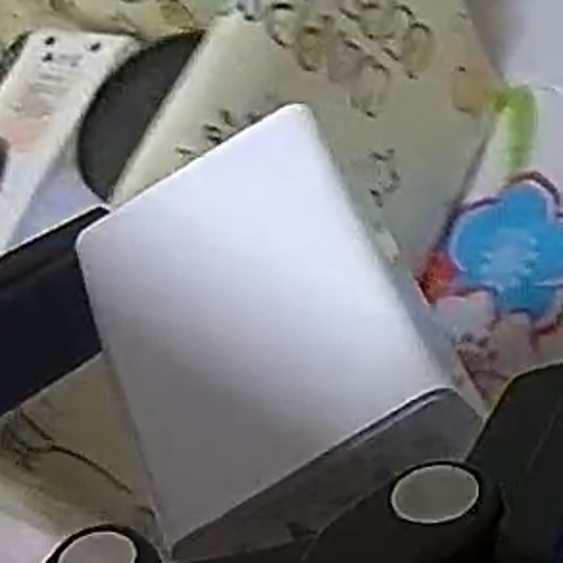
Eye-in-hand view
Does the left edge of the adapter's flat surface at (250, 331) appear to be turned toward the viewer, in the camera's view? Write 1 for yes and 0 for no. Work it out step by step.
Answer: Normal (right, down, forward): x=-0.43, y=-0.40, z=-0.81
Result: 0
